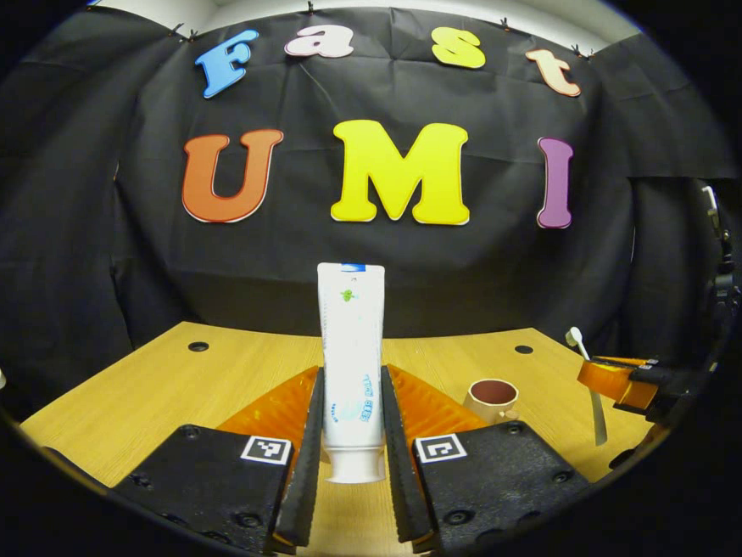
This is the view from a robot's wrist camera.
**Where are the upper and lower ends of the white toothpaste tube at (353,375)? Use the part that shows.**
(351,262) and (355,484)

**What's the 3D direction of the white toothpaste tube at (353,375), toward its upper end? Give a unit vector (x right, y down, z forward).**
(-0.03, -0.96, 0.27)

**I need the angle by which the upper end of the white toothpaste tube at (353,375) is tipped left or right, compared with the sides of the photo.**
Left by 1°.

